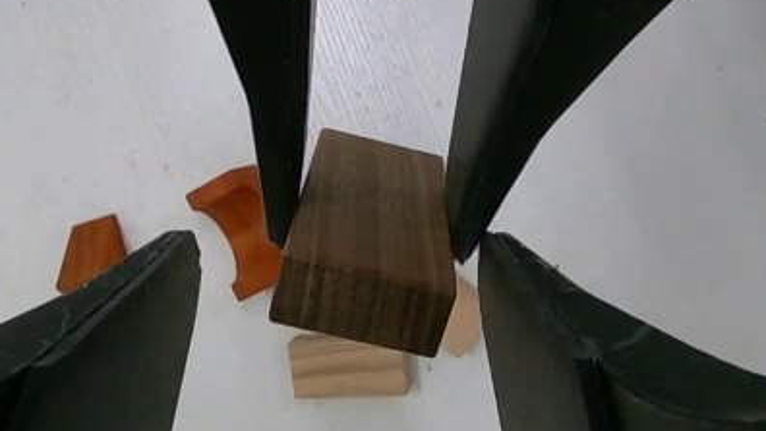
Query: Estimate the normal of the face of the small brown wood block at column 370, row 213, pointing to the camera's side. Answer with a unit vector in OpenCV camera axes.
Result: x=0.20, y=-0.87, z=-0.46
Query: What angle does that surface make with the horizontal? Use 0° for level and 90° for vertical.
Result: 74 deg
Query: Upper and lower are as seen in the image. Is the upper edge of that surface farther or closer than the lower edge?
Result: farther
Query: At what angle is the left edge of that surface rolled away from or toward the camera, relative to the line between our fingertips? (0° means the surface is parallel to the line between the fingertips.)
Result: 11 deg toward the camera
